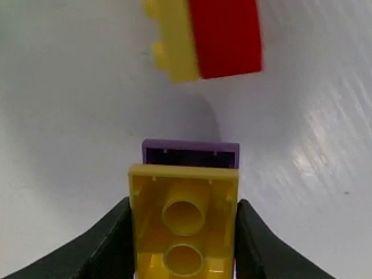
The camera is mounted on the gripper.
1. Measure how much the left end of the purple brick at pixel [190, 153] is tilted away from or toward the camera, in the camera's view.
3 deg away from the camera
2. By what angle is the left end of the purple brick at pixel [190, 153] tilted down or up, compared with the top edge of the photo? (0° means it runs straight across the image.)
3 deg up
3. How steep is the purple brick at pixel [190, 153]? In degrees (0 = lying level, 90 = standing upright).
4 deg
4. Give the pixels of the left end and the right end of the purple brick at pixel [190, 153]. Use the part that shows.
[142, 151] and [239, 156]
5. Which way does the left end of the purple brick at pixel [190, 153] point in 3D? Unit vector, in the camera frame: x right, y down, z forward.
(-1.00, -0.05, 0.06)
